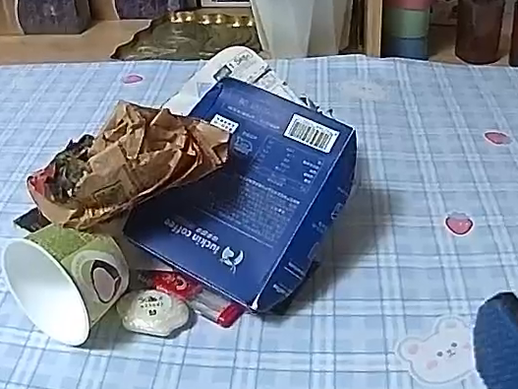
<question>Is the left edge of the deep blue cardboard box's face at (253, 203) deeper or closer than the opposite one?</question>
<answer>Deeper</answer>
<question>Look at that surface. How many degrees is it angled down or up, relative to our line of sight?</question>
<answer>24 degrees up</answer>
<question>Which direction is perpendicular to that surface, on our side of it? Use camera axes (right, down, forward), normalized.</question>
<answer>(-0.15, -0.41, -0.90)</answer>
